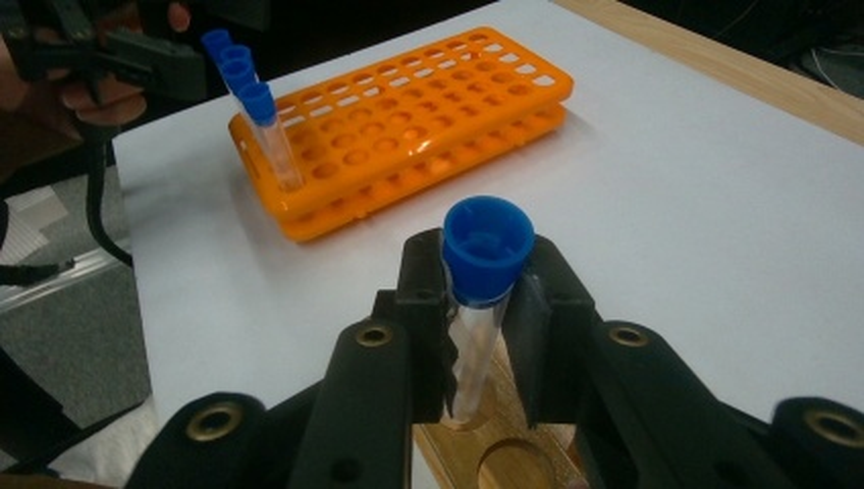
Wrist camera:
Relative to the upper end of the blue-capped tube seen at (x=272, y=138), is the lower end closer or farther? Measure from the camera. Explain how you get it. Ends: lower (x=293, y=189); upper (x=250, y=84)
Axis, upper to lower (right, down, forward): [0.02, 0.57, 0.82]
Result: farther
